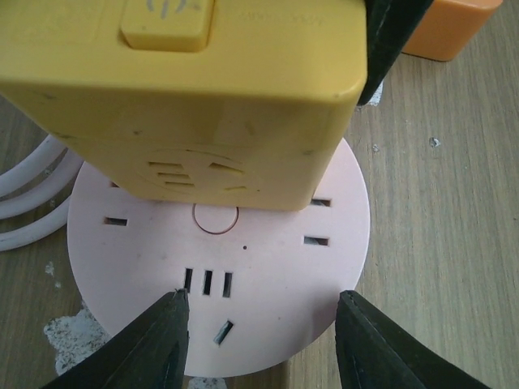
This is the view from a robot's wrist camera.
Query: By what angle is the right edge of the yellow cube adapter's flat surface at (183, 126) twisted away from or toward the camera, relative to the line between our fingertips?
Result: toward by 5°
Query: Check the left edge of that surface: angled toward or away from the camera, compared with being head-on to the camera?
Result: away
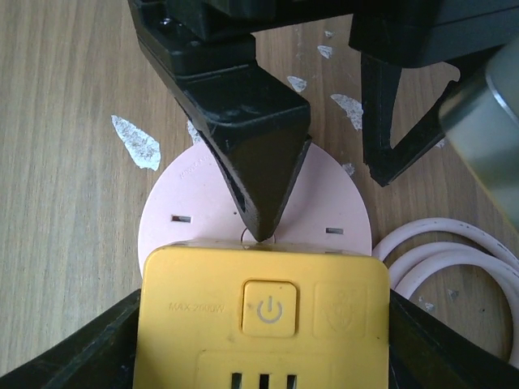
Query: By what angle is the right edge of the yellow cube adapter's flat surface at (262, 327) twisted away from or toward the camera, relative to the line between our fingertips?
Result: away by 1°
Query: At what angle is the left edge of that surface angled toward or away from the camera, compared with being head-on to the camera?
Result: toward by 1°
